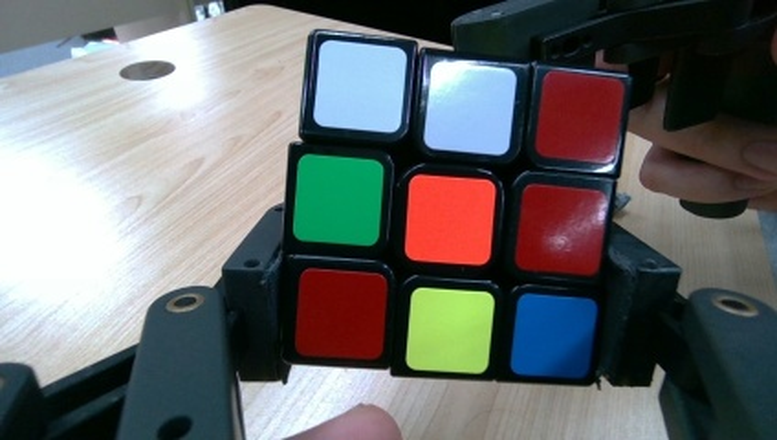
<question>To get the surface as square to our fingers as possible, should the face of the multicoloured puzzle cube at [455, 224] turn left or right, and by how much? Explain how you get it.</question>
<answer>Normal (right, down, forward): (0.01, 0.09, -1.00)
Fingers: (0.00, -0.32, 0.95)
Result: Turn it 1 degree left</answer>
